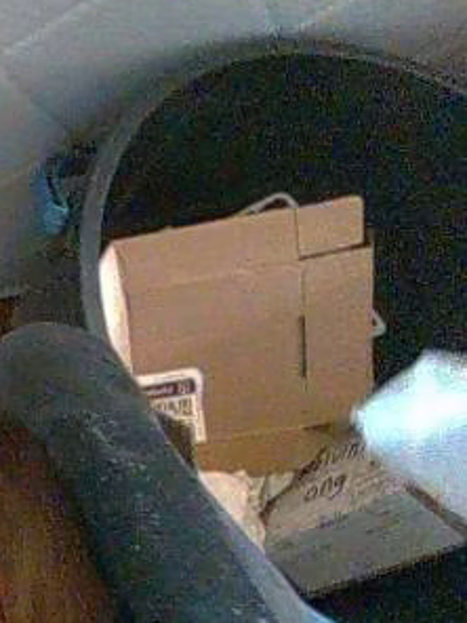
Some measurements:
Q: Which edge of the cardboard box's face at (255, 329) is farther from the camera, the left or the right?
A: the right edge
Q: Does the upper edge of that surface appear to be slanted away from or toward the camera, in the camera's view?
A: toward the camera
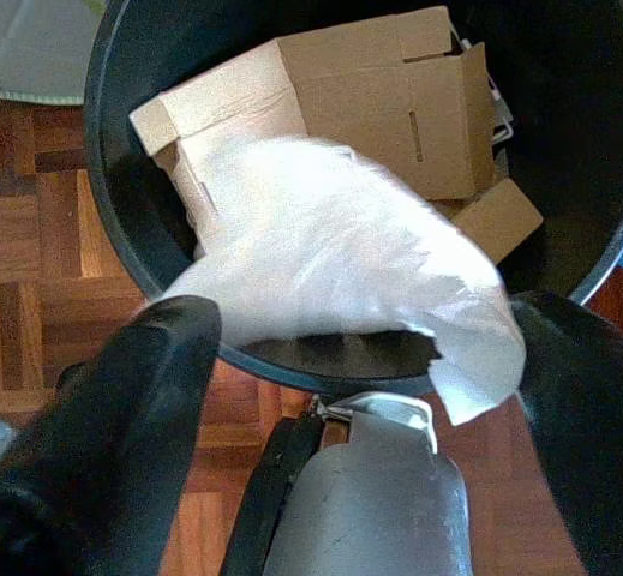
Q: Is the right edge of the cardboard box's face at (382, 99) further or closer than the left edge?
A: closer
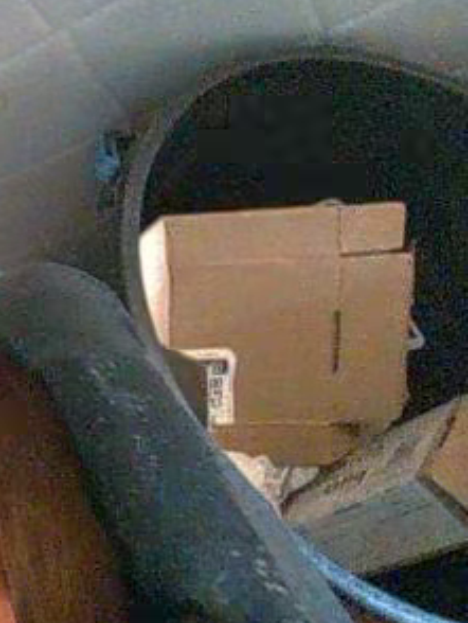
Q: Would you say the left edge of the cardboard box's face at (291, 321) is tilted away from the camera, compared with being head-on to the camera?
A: no
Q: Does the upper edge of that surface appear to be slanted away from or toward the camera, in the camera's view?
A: toward the camera
